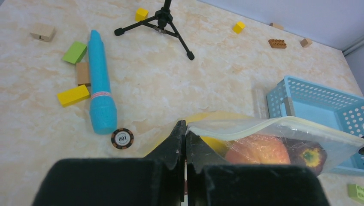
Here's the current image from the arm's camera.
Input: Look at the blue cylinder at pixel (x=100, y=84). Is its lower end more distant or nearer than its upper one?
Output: Nearer.
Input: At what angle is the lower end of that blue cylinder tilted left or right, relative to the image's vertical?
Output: 8 degrees right.
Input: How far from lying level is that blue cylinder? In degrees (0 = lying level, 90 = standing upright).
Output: 4 degrees.
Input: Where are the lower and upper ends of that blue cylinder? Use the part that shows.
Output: (x=107, y=134) and (x=93, y=30)
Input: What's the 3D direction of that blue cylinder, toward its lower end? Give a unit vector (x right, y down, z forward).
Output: (0.30, 0.86, -0.42)
